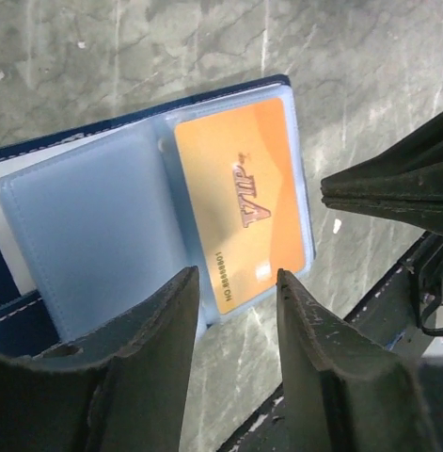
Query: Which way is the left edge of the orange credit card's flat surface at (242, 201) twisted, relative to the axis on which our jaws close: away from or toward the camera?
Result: toward
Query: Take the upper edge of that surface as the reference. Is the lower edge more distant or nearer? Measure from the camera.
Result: more distant
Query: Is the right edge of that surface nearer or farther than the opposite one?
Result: farther
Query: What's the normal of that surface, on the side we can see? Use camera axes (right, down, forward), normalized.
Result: (0.58, 0.19, -0.79)
